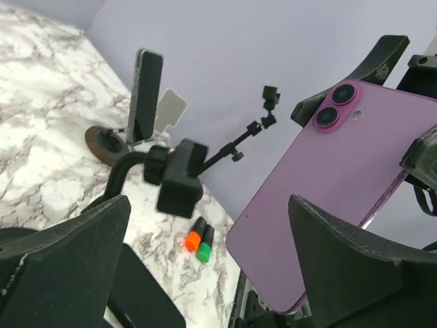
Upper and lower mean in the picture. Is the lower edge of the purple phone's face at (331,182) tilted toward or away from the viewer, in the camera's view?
Toward the viewer.
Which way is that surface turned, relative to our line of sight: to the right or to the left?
To the left.
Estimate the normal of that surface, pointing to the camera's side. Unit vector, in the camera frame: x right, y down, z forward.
[-0.67, -0.36, -0.65]
